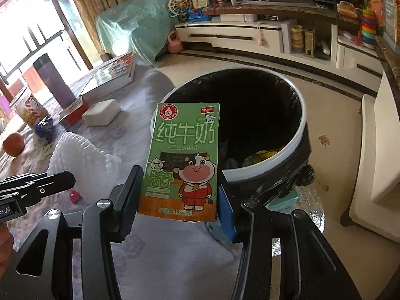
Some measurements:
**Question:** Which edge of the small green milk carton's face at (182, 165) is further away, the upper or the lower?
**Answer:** The upper edge

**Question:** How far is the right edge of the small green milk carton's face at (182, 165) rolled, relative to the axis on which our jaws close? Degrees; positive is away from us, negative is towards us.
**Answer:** -11

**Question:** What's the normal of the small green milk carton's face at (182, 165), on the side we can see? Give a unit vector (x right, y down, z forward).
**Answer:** [-0.05, -0.38, -0.92]

